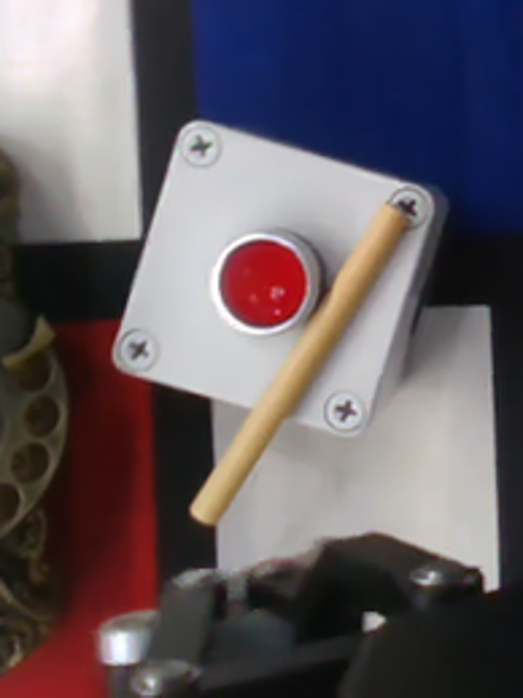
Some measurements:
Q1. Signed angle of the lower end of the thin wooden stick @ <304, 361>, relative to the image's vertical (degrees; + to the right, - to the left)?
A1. -33

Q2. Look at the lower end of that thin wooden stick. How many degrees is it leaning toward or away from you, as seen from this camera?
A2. 14 deg away from me

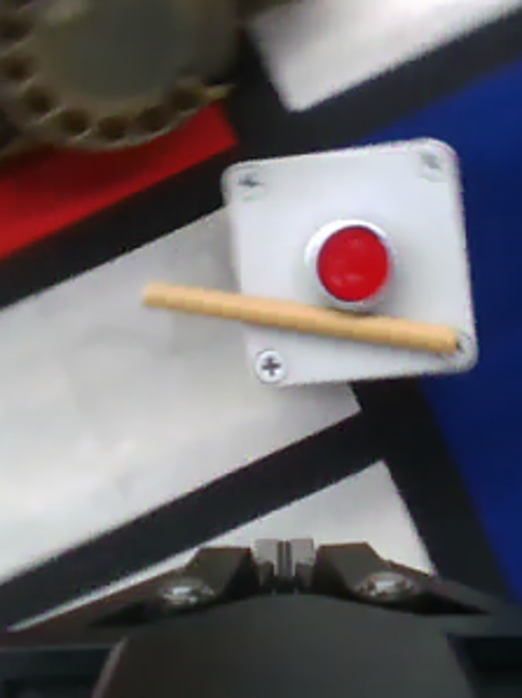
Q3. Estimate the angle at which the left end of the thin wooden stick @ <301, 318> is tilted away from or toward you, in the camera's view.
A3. 0 deg

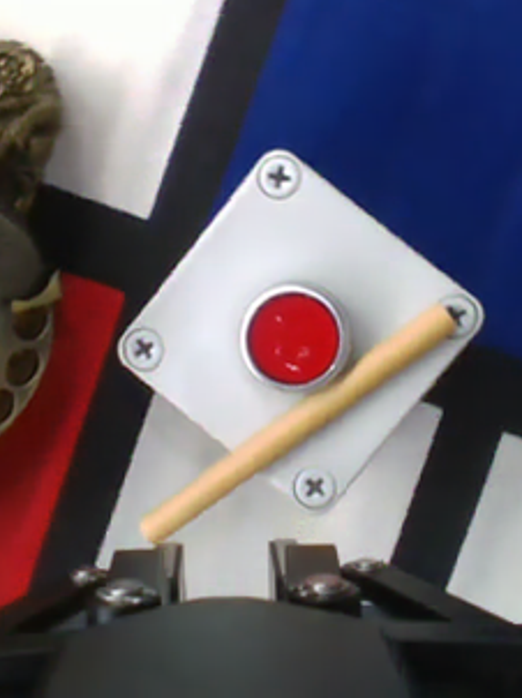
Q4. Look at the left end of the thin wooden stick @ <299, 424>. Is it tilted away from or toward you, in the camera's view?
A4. Away from me

